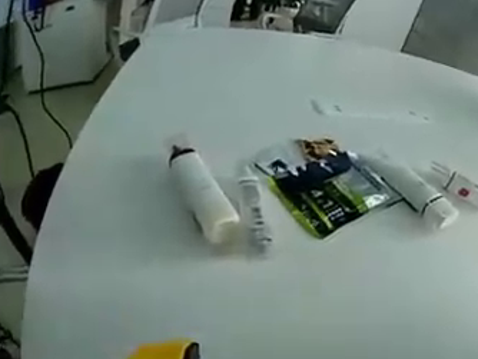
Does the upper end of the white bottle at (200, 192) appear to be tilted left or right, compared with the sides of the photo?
left

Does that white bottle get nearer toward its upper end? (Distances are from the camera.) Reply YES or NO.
NO

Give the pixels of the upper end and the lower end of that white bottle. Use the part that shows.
(173, 143) and (230, 239)

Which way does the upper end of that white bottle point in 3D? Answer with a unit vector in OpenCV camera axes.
x=-0.48, y=-0.61, z=0.63

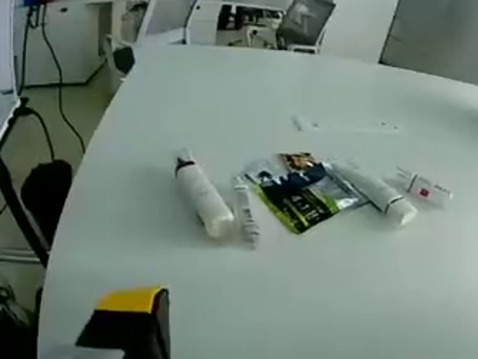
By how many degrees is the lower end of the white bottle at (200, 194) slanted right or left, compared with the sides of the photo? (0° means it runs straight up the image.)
right by 32 degrees

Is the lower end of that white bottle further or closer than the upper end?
closer

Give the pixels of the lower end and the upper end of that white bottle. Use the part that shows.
(226, 233) and (175, 153)

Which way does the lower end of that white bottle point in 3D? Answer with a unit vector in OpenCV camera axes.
x=0.49, y=0.60, z=-0.63

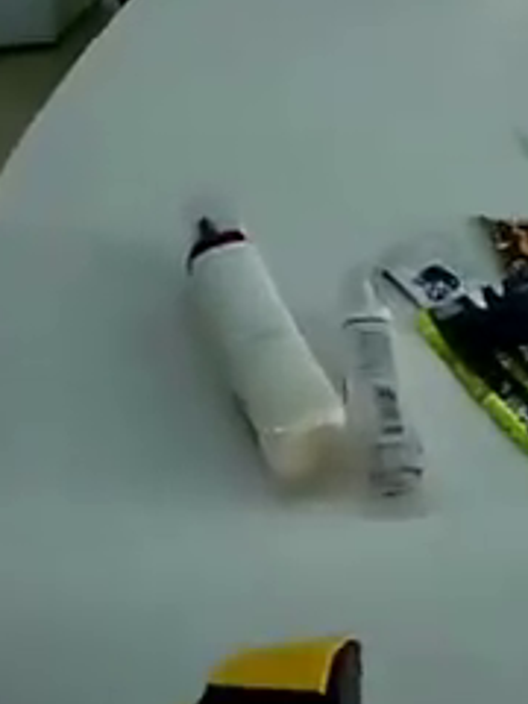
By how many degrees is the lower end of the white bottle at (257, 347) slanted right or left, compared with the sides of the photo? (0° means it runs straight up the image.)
right by 25 degrees

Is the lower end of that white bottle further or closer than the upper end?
closer

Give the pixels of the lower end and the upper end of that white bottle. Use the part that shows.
(324, 472) and (203, 217)

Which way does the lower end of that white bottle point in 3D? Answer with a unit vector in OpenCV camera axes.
x=0.38, y=0.71, z=-0.59

